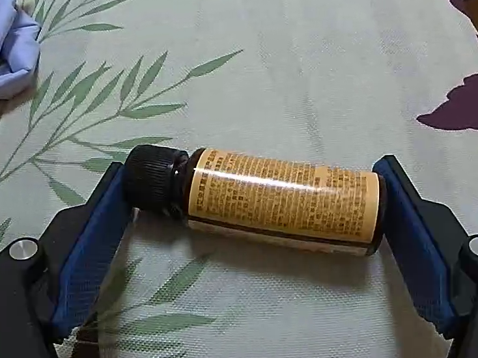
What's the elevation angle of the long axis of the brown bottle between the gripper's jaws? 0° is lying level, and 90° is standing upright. 1 degree
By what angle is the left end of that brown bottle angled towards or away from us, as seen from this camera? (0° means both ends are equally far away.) 8 degrees away
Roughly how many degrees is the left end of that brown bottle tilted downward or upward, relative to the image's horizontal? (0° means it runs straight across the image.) 10 degrees up
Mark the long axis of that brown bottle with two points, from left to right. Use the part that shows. [123, 171] and [385, 217]
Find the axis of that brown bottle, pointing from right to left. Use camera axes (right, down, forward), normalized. x=-0.97, y=-0.18, z=0.16
